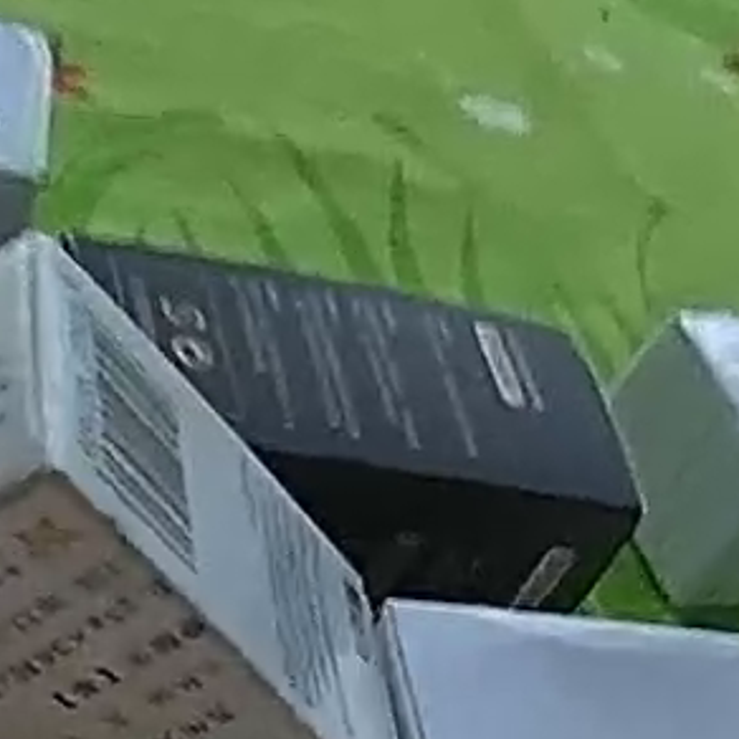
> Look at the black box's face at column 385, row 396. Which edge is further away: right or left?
the right edge
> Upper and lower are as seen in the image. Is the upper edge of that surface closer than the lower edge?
nope
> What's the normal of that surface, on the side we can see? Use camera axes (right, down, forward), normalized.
(0.41, -0.68, -0.60)
